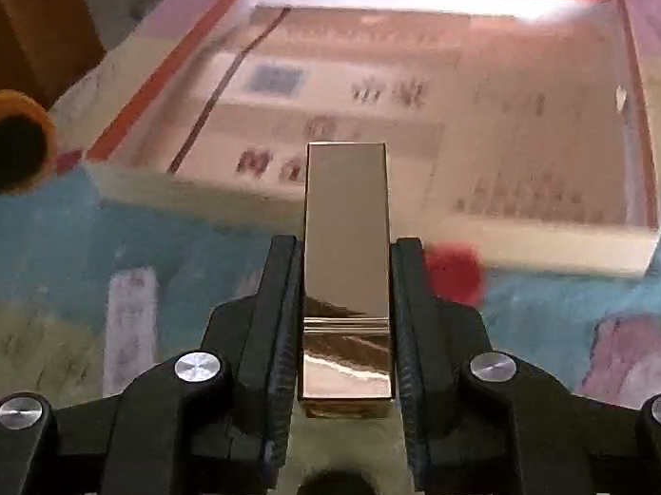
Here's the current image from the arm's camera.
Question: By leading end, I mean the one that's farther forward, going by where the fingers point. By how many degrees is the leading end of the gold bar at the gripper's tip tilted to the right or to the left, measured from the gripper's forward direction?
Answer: 1 degree left

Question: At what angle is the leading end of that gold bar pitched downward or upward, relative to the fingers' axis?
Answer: 32 degrees up

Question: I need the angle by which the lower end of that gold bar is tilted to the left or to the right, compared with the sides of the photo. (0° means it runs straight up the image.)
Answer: 1 degree right

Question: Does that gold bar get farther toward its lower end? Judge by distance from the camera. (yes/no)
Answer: no

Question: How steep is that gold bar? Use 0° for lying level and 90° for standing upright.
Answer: 9 degrees

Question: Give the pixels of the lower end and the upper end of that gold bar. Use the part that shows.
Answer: 348,416 and 344,142

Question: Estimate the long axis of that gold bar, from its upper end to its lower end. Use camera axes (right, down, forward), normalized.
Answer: [0.00, 0.87, -0.49]

